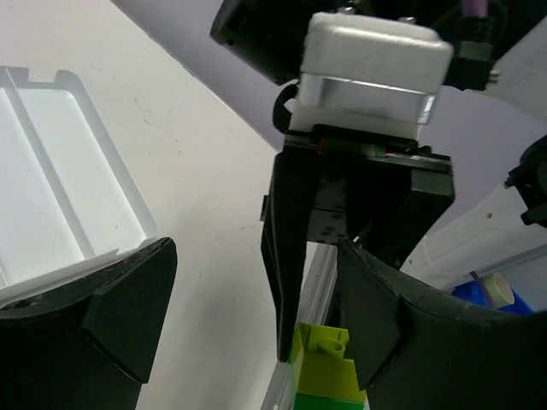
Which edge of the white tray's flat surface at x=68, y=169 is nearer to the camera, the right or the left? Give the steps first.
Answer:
Normal (right, down, forward): [0.61, -0.49, -0.62]
Result: the left edge
